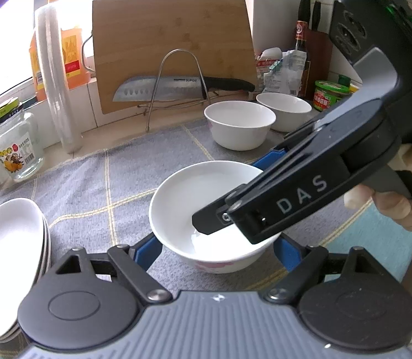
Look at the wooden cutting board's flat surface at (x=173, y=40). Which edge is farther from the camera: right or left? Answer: Right.
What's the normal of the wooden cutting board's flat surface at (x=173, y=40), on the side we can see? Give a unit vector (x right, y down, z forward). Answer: (0.42, 0.29, -0.86)
